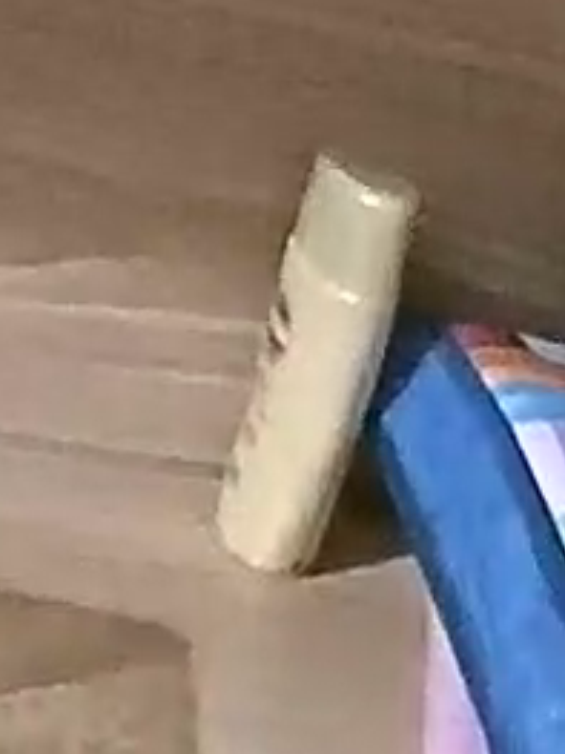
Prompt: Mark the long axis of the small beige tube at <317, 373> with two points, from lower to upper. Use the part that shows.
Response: <260, 578> and <366, 166>

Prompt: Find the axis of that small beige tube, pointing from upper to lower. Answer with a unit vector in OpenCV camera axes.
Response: [-0.23, 0.89, 0.39]

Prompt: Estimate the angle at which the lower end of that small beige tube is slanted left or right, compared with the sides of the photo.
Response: Left by 14 degrees

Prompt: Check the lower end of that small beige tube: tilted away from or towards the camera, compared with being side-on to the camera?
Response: Away from the camera

